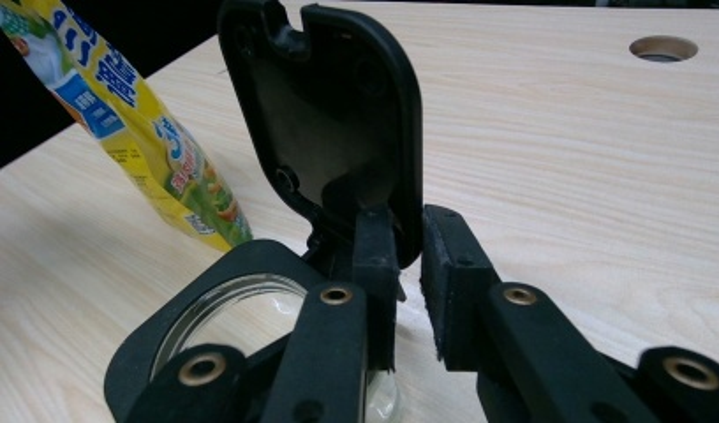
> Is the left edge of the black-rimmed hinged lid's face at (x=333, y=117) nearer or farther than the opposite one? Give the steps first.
Normal (right, down, forward): x=-0.63, y=0.54, z=-0.56
Result: farther
